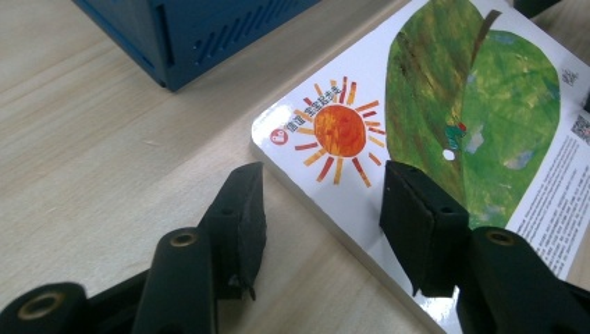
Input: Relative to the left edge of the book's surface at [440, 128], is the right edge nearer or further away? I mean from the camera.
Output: further away
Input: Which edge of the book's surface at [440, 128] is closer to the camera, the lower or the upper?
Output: lower
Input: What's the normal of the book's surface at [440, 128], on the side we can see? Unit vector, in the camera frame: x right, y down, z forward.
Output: [0.19, -0.35, -0.92]
